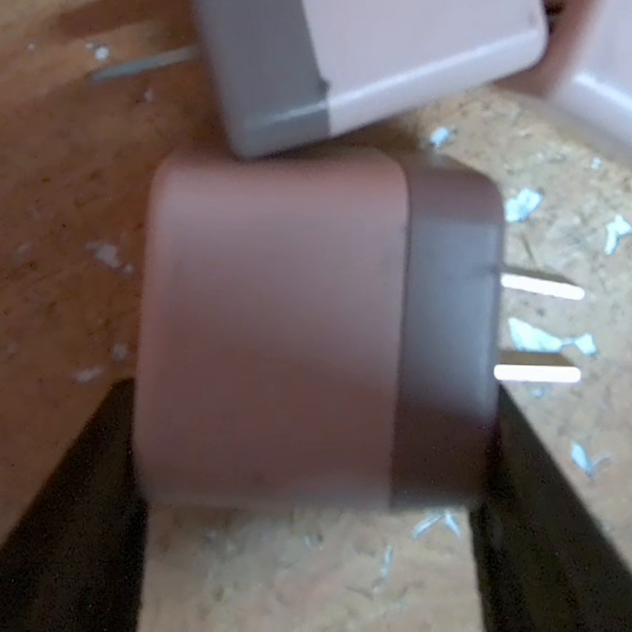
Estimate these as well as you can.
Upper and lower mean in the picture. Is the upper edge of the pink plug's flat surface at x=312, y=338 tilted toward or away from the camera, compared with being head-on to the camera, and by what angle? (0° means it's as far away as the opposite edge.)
Toward by 20 degrees
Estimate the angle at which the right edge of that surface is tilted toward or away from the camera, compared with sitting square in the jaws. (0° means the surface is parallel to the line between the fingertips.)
Away by 3 degrees
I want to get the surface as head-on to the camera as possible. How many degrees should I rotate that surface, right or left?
Turn it left by 4 degrees
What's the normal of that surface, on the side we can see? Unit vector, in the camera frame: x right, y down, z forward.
[0.07, 0.32, -0.95]
